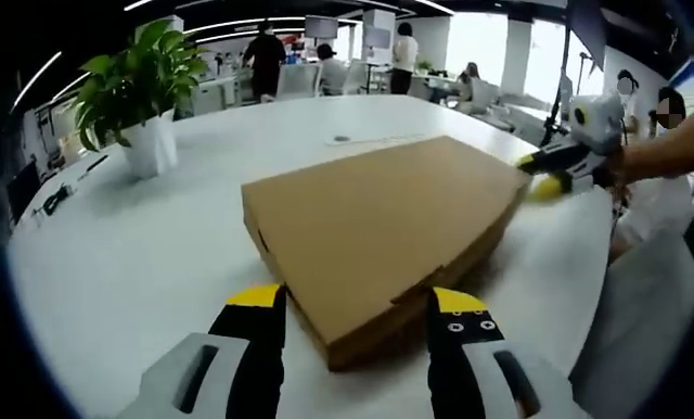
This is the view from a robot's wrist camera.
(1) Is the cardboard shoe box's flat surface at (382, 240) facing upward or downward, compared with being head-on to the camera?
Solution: up
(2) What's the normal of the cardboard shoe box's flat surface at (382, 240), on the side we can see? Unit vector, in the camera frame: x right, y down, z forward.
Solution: [0.05, -0.77, -0.64]
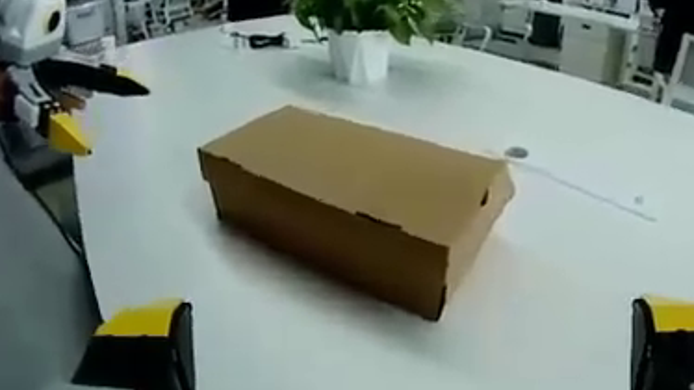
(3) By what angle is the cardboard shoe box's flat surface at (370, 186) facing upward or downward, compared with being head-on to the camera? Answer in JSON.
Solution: {"direction": "up", "degrees": 57}
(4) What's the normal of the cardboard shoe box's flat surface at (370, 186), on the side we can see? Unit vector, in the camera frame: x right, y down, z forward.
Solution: [-0.05, -0.83, -0.56]
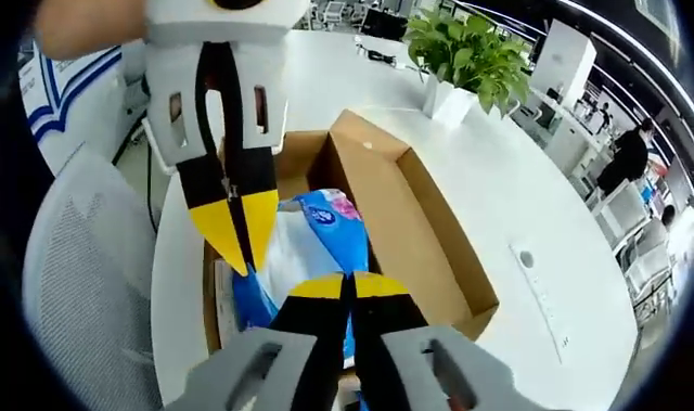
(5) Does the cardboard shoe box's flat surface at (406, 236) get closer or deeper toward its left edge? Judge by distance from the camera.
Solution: closer
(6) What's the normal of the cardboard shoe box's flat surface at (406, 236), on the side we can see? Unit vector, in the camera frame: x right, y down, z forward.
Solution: [0.60, -0.58, -0.55]
